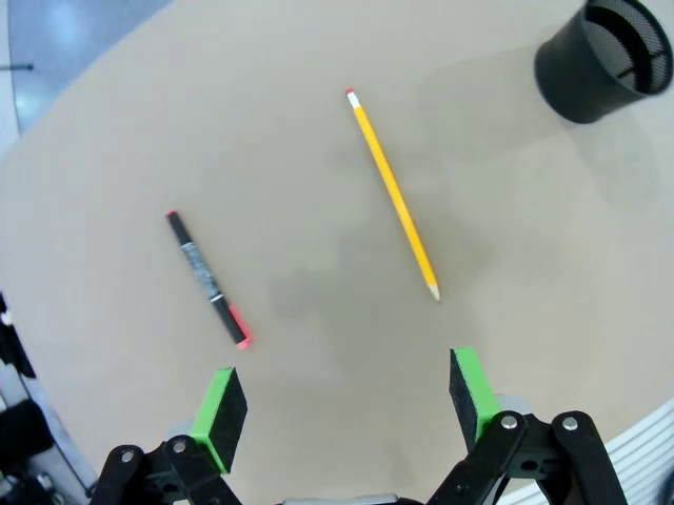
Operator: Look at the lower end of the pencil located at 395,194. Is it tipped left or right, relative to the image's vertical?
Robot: right
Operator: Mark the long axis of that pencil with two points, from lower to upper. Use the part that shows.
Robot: 438,301 and 348,89
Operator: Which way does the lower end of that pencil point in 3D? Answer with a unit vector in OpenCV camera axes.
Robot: x=0.39, y=0.92, z=0.05
